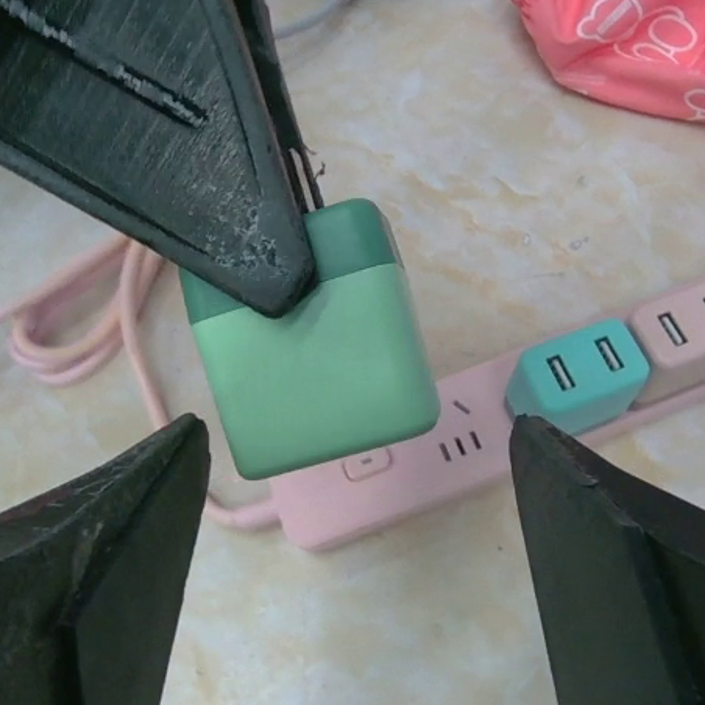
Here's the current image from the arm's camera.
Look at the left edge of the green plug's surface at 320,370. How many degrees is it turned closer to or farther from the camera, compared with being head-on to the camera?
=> 11 degrees farther
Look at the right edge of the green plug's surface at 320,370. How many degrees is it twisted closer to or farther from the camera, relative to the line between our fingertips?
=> 6 degrees closer
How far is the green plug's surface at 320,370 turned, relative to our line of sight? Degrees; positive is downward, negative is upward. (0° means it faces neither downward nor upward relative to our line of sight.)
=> 5
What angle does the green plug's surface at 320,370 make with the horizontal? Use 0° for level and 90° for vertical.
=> 28 degrees
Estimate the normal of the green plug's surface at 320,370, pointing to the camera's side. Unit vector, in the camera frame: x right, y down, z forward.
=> [-0.15, 0.07, -0.99]
